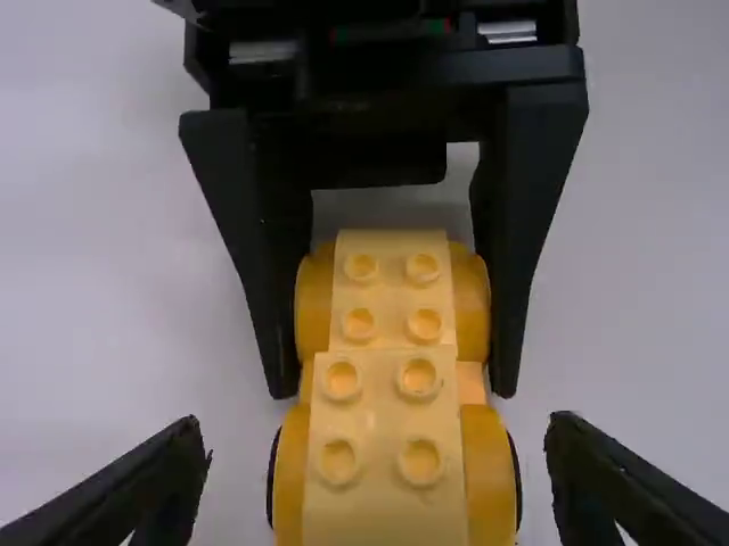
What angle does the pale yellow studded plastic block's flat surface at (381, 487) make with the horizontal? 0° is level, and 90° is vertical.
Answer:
4°
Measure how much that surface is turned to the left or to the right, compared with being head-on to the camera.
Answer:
3° left
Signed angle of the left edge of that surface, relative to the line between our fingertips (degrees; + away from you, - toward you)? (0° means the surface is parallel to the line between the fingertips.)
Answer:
3
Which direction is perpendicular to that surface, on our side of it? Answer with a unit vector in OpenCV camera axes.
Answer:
[-0.08, -0.50, -0.86]
